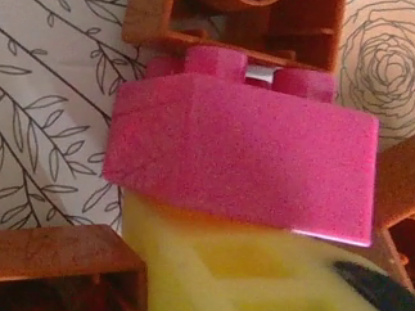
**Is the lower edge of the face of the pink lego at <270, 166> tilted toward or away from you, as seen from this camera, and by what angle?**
Away from me by 10°

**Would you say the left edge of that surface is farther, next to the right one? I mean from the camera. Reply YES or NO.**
NO

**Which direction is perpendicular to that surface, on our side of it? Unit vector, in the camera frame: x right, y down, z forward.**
(0.44, 0.14, -0.88)

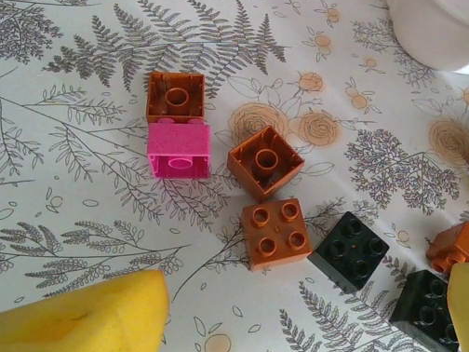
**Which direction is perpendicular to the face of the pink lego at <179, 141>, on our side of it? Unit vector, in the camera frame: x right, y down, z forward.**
(0.04, -0.38, -0.92)

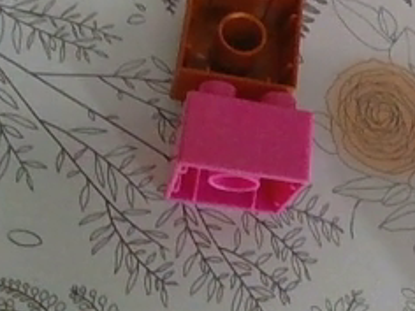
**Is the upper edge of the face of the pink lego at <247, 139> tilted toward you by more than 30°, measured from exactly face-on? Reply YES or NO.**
NO

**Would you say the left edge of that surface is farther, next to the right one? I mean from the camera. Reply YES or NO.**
NO

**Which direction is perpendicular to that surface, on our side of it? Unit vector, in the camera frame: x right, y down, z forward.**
(0.12, -0.31, -0.94)

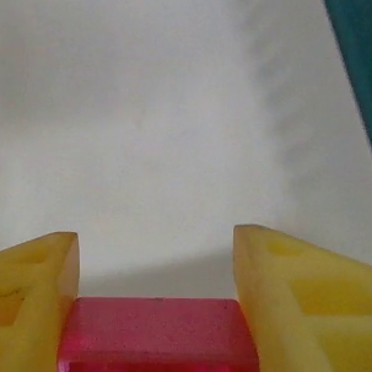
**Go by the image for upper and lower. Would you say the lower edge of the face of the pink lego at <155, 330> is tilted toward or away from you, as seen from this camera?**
Toward me

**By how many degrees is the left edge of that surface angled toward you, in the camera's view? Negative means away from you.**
3

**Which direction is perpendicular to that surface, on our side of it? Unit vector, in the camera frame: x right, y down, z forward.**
(0.05, -0.90, -0.44)

